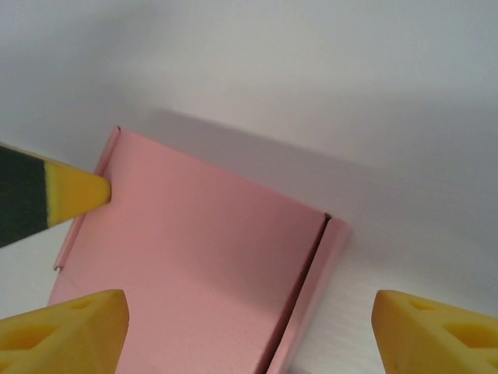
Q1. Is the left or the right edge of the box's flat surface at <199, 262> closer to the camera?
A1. Right.

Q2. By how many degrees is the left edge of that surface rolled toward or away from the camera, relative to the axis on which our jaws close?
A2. Away by 21°.

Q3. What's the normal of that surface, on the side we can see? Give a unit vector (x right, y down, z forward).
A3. x=-0.38, y=-0.15, z=-0.91

